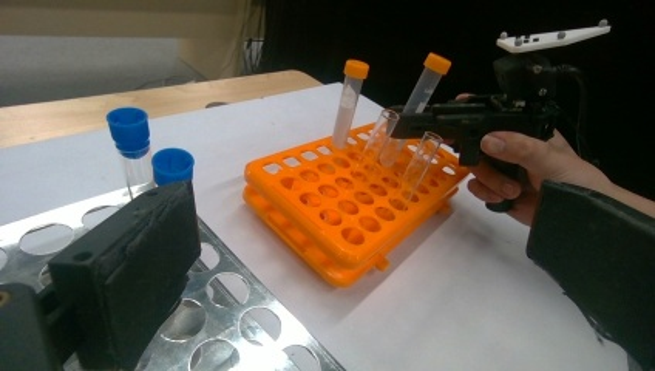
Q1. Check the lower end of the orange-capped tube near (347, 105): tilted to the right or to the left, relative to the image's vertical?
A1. Left

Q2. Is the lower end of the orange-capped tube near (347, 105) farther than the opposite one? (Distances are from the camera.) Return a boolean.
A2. True

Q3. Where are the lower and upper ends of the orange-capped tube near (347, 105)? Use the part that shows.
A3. (337, 147) and (358, 60)

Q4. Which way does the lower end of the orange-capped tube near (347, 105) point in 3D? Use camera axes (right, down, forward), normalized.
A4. x=-0.20, y=0.82, z=0.53

